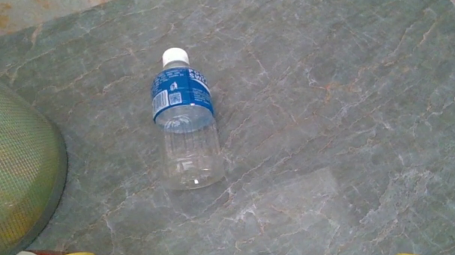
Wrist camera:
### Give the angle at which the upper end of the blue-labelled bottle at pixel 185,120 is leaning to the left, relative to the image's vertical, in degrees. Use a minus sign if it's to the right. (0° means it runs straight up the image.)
11

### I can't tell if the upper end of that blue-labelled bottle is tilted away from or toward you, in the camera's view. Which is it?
away

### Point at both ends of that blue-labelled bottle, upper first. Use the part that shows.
171,48 and 199,188

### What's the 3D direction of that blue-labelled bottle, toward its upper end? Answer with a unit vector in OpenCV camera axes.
x=-0.22, y=-0.89, z=0.40

